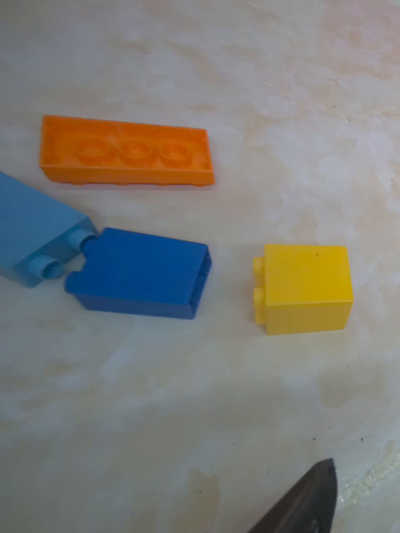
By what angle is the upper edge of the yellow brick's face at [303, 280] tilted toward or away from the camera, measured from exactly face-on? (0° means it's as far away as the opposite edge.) 30 degrees away from the camera
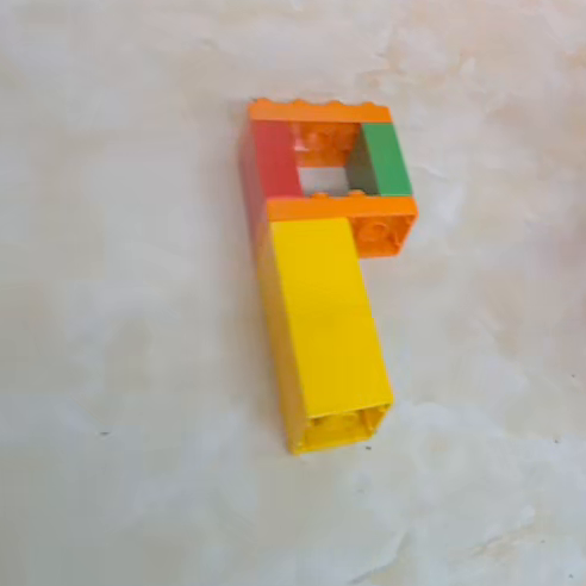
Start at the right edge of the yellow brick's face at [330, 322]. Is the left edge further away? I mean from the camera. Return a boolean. false
